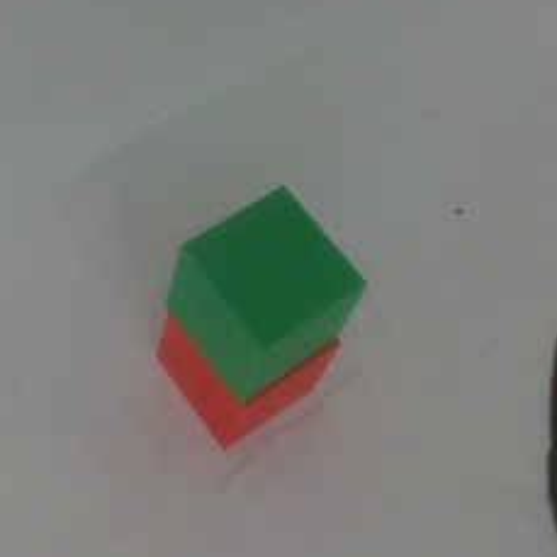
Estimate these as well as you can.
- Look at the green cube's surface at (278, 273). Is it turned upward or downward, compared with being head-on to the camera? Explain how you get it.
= Normal (right, down, forward): [0.16, -0.42, -0.89]
Result: Upward.
